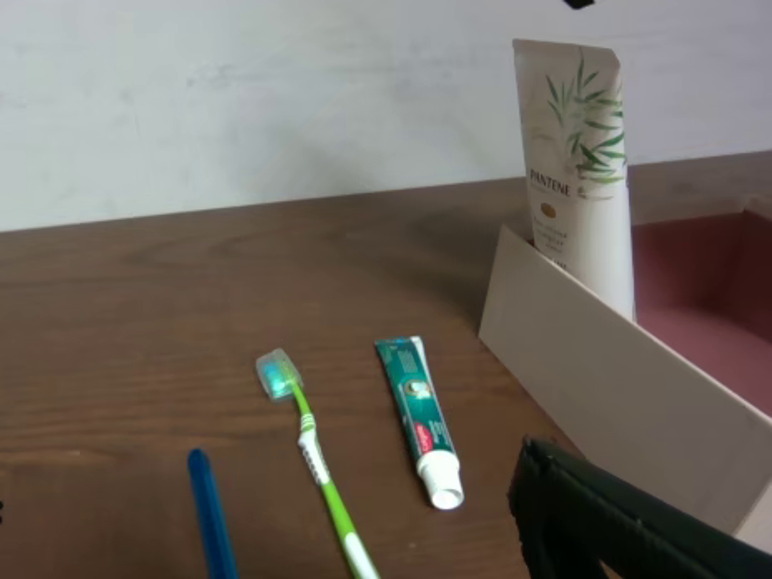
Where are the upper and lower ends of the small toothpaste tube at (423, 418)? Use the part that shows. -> (396, 336) and (452, 508)
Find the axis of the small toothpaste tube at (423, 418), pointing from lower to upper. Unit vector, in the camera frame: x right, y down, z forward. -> [-0.18, -0.53, 0.83]
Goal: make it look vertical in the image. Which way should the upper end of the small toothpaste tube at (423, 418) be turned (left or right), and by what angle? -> Turn it 18° right.
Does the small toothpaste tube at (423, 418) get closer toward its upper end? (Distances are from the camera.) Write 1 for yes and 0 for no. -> 0
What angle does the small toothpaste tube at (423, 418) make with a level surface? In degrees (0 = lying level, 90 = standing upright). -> 0°.
